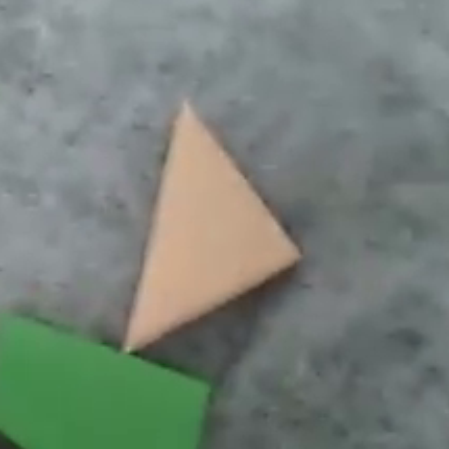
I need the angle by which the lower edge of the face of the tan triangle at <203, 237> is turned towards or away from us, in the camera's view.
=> towards us by 19 degrees
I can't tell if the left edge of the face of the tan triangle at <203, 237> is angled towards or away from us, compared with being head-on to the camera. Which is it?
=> towards us
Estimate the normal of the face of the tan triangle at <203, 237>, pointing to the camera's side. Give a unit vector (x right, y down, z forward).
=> x=0.24, y=-0.33, z=-0.91
